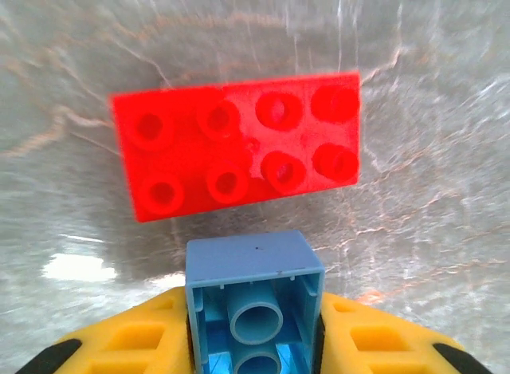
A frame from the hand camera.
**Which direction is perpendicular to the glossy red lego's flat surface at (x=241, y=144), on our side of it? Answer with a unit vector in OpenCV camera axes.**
(0.29, 0.24, -0.93)

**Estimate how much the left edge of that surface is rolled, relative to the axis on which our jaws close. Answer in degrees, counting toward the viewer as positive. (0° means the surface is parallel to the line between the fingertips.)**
17

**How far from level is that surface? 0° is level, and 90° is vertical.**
2 degrees.

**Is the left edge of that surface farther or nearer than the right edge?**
Nearer.

